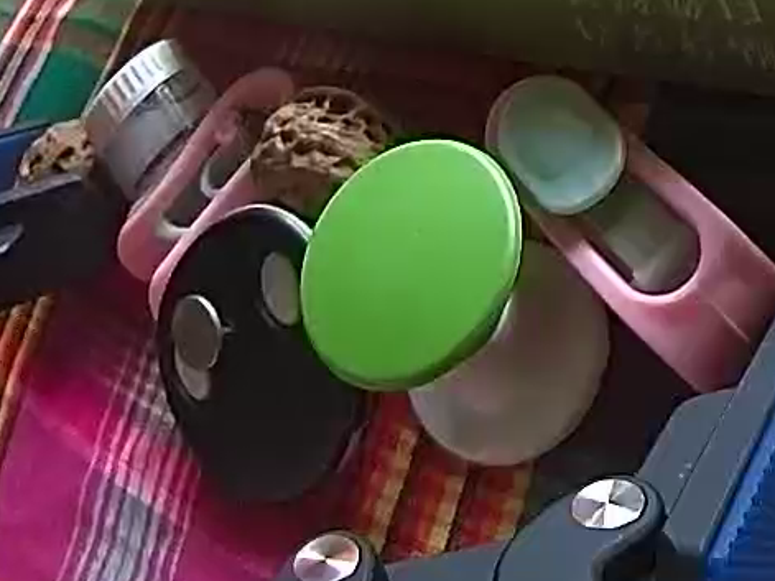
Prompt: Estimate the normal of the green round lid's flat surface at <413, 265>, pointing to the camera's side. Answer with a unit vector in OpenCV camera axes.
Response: (-0.53, -0.43, -0.73)

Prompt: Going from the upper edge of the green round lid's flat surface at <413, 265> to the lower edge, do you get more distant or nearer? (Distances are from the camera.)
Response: Nearer

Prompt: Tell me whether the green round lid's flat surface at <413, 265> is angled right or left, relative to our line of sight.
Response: Left

